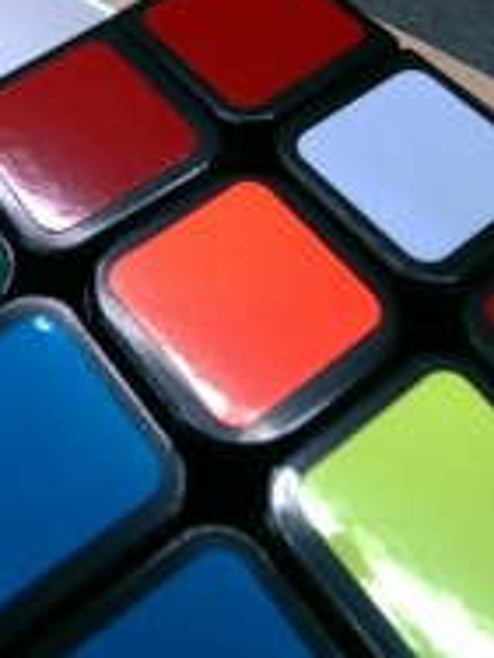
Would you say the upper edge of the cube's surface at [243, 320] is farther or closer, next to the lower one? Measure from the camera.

Farther

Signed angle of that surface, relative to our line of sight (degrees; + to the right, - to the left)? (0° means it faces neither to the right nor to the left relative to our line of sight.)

9

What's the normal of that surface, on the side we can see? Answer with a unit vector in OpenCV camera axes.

[0.14, -0.39, -0.91]

